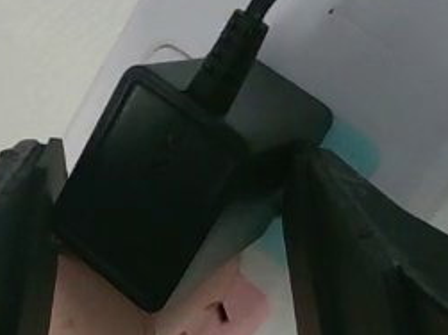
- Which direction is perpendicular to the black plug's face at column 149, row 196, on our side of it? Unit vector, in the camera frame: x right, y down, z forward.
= (-0.21, 0.10, -0.97)
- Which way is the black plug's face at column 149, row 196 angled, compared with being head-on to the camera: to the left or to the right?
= Left
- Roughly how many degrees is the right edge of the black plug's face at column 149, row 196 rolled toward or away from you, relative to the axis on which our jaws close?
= 15° toward
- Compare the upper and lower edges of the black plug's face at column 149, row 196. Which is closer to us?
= Upper
